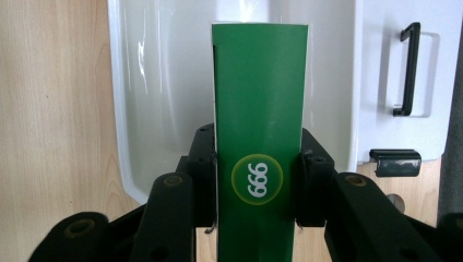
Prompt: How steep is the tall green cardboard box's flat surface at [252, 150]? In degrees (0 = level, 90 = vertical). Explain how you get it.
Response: Normal (right, down, forward): (-0.02, 0.19, -0.98)
Up: (0.16, 0.11, -0.98)
Result: 11 degrees.

